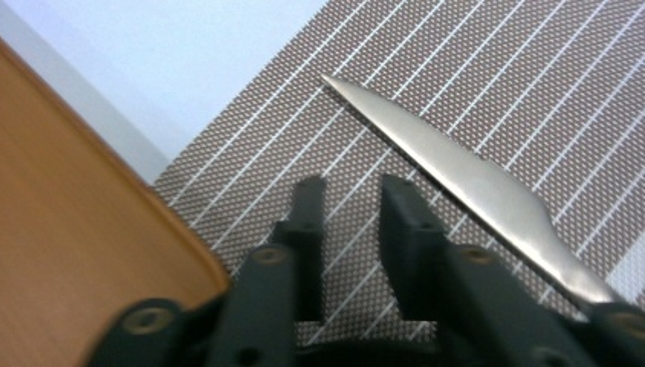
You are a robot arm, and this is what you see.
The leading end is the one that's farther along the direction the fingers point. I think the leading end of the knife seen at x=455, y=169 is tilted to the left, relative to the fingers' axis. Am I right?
Yep.
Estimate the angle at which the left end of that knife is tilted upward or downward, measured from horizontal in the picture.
Up by 39 deg.
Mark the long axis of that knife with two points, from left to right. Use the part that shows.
x=328, y=68 and x=622, y=302
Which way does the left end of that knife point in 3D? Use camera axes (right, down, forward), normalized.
(-0.74, -0.65, 0.16)
